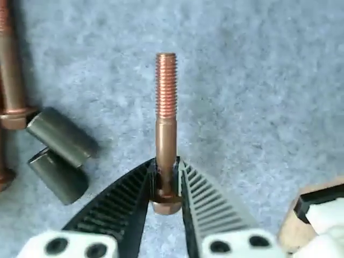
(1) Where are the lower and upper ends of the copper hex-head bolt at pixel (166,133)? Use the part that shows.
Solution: (165,214) and (167,52)
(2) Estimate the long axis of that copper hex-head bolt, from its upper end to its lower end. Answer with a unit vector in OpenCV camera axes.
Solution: x=-0.02, y=0.96, z=0.27
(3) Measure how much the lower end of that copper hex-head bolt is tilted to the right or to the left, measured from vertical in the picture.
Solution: to the left by 1°
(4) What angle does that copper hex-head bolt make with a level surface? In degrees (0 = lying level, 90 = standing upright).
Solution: 7°
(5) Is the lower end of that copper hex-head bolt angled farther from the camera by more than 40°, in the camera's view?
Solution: no
